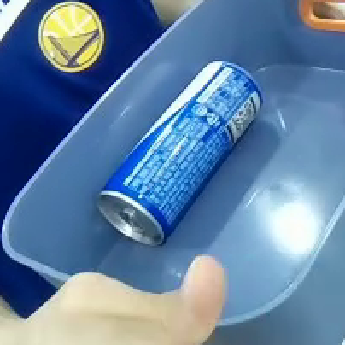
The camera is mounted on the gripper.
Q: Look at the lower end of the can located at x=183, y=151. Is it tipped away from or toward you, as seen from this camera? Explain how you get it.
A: Ends: lower x=124, y=234; upper x=245, y=71
Axis, upper to lower (right, down, forward): [-0.52, 0.73, -0.44]
Result: toward
